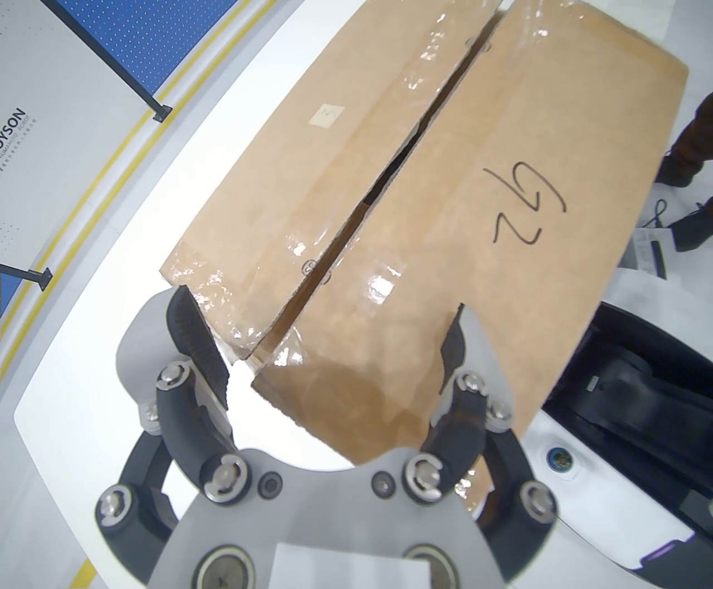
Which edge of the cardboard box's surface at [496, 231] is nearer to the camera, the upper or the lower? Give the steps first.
Normal (right, down, forward): (-0.07, -0.17, -0.98)
Result: lower
